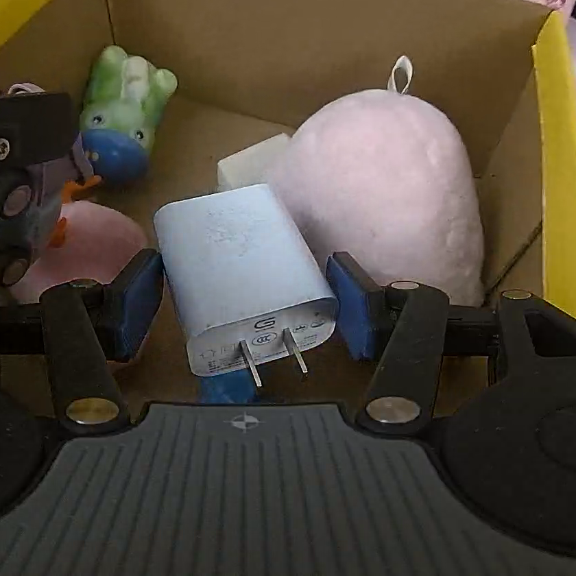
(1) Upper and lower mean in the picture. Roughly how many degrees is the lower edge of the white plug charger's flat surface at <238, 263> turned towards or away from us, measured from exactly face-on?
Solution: 39 degrees towards
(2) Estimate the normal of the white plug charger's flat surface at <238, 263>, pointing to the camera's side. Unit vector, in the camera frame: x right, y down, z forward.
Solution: x=0.02, y=-0.59, z=-0.81
